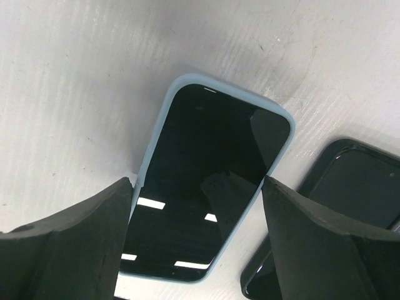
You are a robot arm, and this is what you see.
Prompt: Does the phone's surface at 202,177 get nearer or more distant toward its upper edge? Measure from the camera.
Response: Nearer

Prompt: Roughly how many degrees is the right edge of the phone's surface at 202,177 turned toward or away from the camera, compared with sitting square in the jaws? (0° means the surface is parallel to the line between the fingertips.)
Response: Away from the camera by 7°

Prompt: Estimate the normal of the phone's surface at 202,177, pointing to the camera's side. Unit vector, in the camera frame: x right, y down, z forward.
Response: (0.11, 0.44, -0.89)

